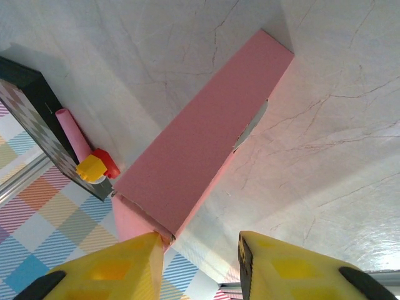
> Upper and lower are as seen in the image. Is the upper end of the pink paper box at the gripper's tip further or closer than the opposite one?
further
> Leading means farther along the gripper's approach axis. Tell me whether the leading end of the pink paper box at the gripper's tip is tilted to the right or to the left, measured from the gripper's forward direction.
to the right
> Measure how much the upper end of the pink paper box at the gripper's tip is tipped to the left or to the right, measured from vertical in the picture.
to the right by 37°
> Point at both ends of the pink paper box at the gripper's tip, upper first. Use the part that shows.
(275, 40) and (124, 241)
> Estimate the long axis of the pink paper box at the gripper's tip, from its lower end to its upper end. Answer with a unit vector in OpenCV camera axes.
x=0.52, y=-0.71, z=0.48
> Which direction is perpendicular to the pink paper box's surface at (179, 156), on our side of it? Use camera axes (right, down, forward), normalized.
x=0.16, y=-0.46, z=-0.87
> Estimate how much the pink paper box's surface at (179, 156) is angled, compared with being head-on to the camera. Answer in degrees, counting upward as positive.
26
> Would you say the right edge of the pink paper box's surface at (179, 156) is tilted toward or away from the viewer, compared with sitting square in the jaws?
away from the viewer
